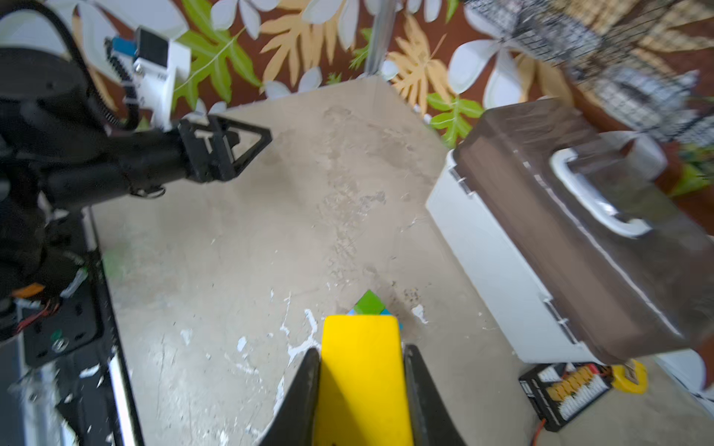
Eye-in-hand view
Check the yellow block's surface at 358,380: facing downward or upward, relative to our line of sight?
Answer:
Upward.
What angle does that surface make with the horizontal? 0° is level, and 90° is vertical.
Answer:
15 degrees.
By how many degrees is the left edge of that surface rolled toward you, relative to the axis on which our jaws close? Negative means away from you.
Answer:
-1
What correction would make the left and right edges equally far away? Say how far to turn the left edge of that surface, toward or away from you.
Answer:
0 degrees.
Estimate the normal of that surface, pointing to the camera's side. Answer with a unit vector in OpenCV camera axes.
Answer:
(-0.01, -0.68, -0.73)
